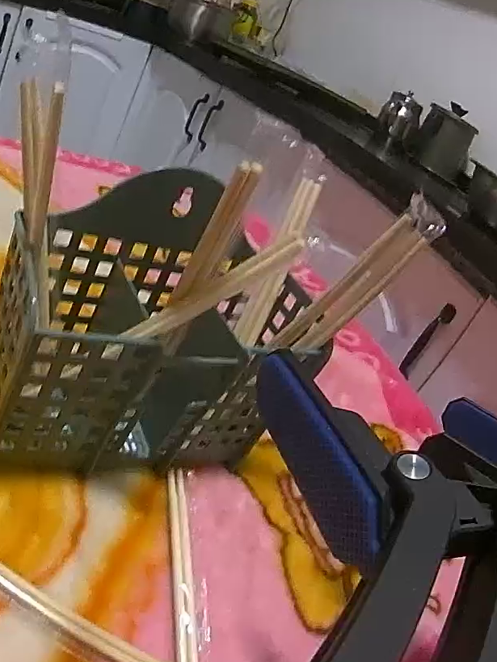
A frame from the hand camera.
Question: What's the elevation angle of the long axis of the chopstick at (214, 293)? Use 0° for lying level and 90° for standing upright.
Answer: 60°

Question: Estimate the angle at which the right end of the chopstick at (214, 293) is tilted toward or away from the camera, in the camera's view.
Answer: toward the camera by 16°

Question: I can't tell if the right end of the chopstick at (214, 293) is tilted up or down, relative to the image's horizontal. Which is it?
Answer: up

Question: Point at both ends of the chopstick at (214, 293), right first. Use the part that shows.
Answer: (302, 239) and (125, 343)

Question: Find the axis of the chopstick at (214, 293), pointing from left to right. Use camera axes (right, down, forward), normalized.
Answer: (0.86, -0.45, -0.24)

